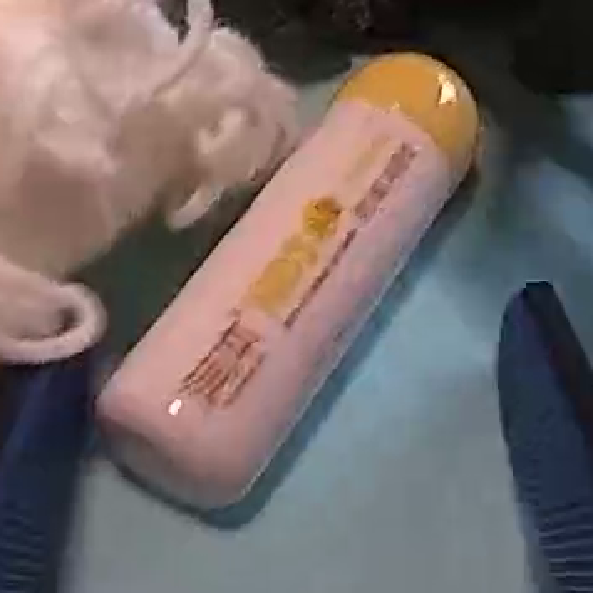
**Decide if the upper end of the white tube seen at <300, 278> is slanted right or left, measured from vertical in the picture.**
right

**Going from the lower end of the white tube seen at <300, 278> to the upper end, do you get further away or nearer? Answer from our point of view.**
further away

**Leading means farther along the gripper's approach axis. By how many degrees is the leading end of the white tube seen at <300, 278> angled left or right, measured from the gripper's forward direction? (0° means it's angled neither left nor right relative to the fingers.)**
right by 36 degrees

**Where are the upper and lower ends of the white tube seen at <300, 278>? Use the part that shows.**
<448, 69> and <147, 484>

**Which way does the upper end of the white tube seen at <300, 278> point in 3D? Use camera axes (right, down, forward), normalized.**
(0.52, -0.73, 0.44)

